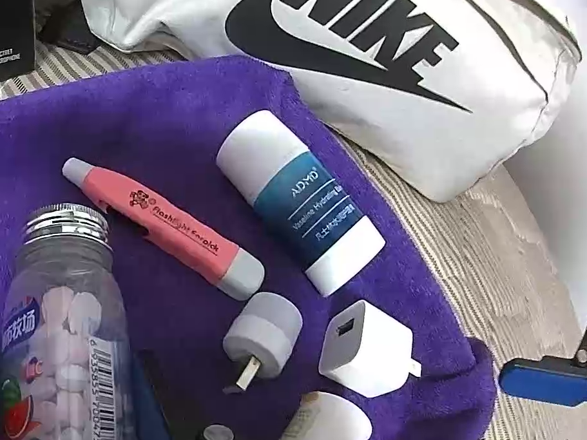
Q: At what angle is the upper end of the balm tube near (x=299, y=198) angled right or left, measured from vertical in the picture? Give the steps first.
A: Ends: upper (x=235, y=128); lower (x=356, y=274)
Result: 39° left.
